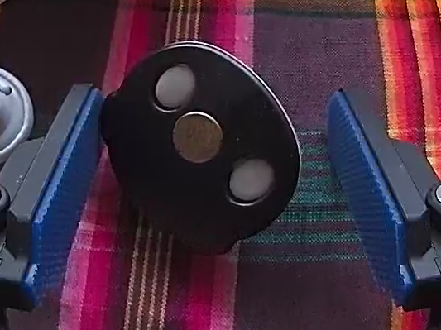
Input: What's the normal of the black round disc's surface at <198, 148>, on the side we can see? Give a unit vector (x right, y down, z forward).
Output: x=-0.21, y=0.14, z=-0.97
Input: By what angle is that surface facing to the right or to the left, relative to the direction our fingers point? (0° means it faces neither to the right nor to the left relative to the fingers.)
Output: Left by 15°.
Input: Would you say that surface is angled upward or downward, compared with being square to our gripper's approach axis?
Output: Up.
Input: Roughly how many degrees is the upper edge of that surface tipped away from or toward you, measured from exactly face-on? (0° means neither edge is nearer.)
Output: Toward by 6°.
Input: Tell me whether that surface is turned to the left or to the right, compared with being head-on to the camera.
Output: Left.
